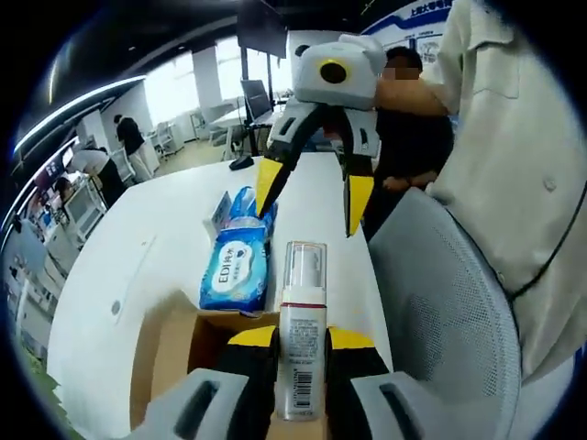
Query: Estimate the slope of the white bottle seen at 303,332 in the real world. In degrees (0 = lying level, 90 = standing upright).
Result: 18 degrees
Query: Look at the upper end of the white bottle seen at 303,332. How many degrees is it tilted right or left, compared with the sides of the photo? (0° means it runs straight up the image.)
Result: 3 degrees right
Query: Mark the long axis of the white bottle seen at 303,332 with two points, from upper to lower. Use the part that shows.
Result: 307,241 and 297,421
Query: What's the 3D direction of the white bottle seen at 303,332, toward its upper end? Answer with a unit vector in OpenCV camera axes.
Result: [0.08, -0.86, 0.51]
